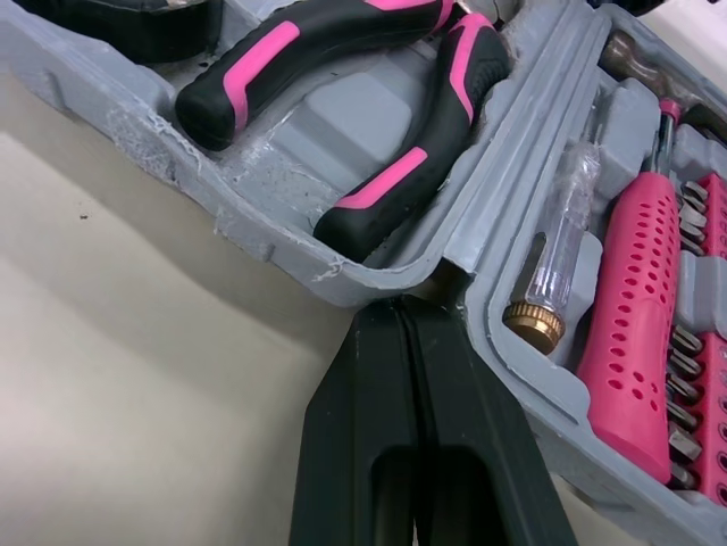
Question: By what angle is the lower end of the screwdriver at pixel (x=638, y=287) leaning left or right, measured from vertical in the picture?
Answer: 8° left

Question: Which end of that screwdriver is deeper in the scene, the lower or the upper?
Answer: upper

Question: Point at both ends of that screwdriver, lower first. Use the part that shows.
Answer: (x=611, y=469) and (x=663, y=100)

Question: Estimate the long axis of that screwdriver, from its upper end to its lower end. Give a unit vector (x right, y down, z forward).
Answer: [-0.46, 0.67, -0.58]

